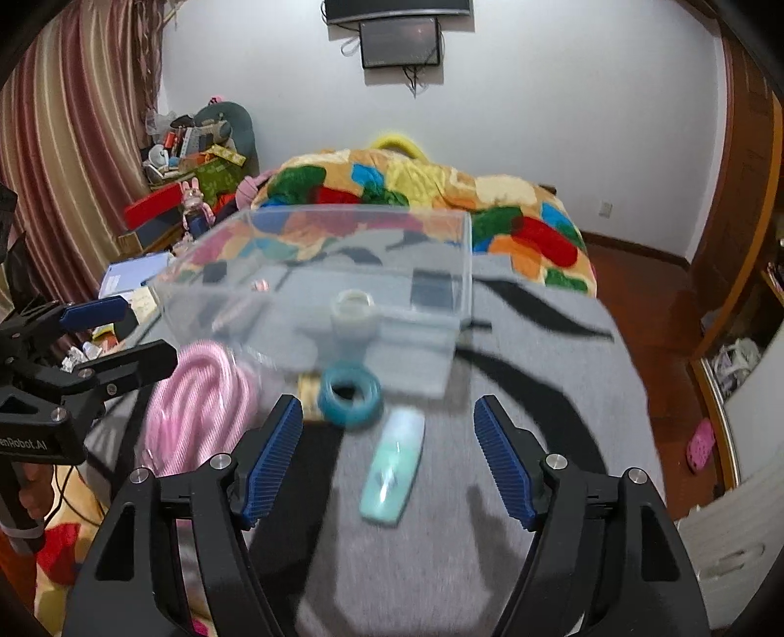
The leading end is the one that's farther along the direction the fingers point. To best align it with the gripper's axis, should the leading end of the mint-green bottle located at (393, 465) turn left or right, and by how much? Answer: turn it 16 degrees left
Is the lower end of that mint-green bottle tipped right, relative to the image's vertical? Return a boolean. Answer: false
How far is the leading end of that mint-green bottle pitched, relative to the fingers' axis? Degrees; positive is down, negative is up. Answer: -27
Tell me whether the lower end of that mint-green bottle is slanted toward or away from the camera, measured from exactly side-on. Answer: toward
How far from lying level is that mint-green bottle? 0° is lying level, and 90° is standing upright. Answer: 0 degrees
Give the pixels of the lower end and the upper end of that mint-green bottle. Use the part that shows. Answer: (376, 523) and (409, 407)
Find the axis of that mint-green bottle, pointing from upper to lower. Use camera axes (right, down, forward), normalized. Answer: x=-0.24, y=0.63, z=-0.74
